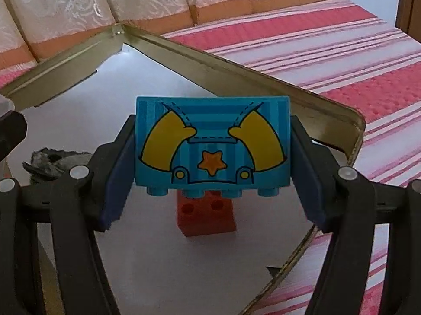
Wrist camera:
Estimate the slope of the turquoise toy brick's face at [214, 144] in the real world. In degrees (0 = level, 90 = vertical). 40 degrees.
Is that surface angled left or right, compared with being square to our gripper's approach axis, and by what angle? 0 degrees.
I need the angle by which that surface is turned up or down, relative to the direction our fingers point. Up by 35 degrees.
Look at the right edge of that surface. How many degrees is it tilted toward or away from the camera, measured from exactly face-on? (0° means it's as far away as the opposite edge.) Away by 1 degree.
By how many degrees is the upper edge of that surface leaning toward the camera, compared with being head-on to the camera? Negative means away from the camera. 0
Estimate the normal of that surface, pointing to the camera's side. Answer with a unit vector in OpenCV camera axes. (0.00, 0.05, -1.00)
